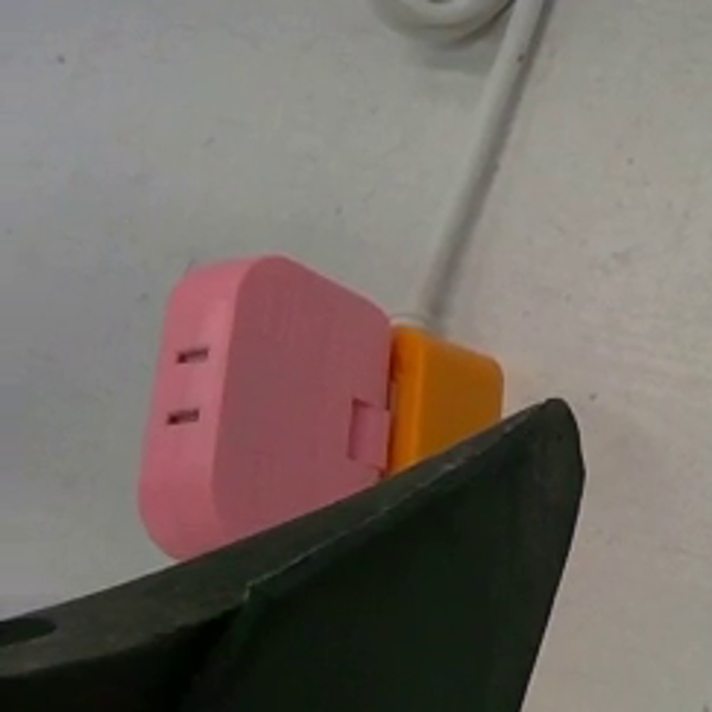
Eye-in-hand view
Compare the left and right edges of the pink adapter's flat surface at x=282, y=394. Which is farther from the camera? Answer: Right.
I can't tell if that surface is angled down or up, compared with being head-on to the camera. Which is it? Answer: Up.
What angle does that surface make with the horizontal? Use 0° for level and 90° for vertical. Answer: 84°.
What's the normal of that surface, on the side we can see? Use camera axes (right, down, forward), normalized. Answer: x=0.79, y=-0.14, z=-0.59
